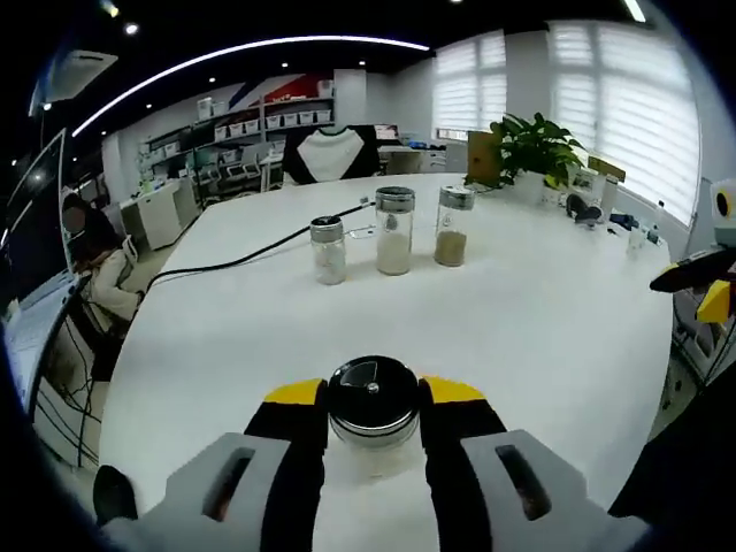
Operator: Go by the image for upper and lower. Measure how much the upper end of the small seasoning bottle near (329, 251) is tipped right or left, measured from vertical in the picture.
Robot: 5 deg left
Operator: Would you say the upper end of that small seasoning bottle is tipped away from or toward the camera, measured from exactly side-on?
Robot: Toward the camera
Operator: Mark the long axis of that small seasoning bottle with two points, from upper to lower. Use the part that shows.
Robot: (326, 217) and (332, 284)
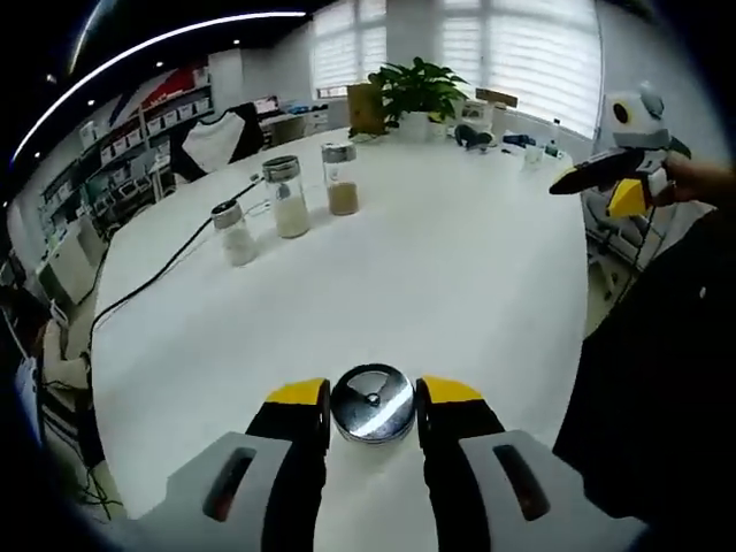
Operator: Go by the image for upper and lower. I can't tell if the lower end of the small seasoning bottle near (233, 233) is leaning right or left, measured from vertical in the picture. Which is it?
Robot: Right
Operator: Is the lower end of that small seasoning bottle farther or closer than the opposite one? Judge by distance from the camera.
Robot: Farther
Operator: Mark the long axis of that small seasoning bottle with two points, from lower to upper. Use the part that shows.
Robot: (245, 263) and (222, 203)
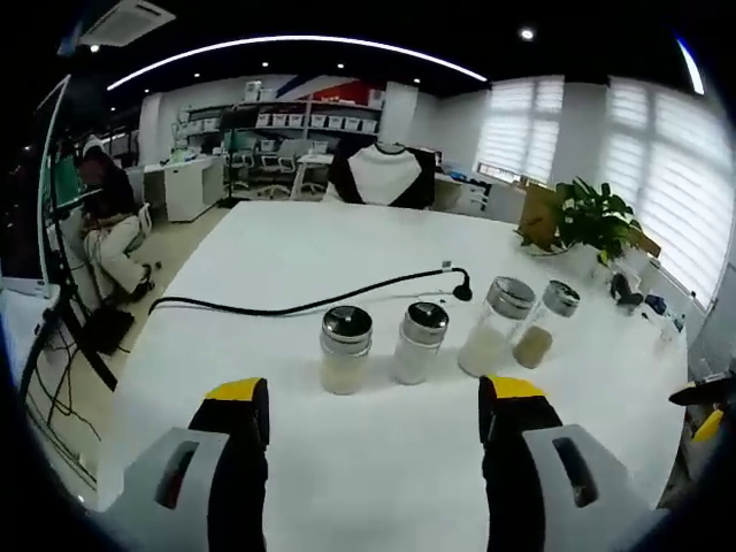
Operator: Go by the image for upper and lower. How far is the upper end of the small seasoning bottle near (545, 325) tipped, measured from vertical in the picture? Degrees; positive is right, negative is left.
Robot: 32
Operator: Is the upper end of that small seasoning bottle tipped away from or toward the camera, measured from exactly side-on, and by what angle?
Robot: 27 deg toward the camera
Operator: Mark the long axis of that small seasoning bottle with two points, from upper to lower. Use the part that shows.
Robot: (567, 285) and (519, 363)
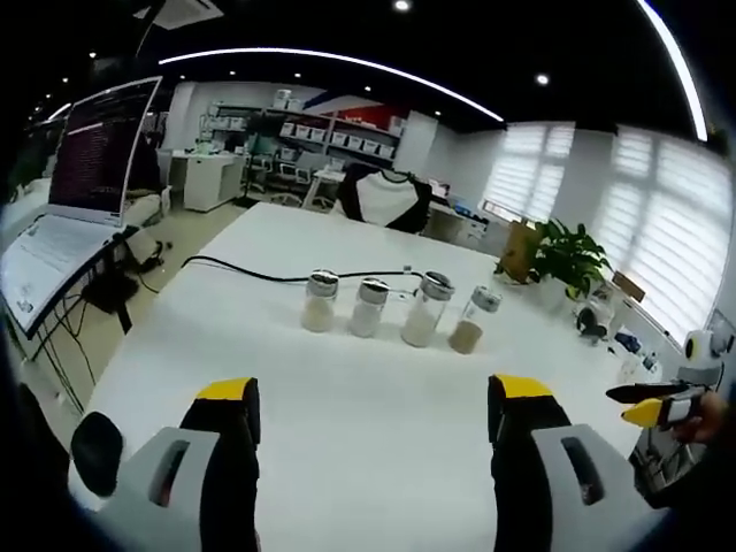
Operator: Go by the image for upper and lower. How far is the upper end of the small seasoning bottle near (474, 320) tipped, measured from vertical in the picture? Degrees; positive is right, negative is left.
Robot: 27
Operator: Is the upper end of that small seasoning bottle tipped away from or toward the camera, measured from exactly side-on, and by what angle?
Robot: 25 deg toward the camera
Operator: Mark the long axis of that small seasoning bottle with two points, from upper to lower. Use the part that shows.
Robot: (489, 289) and (457, 351)
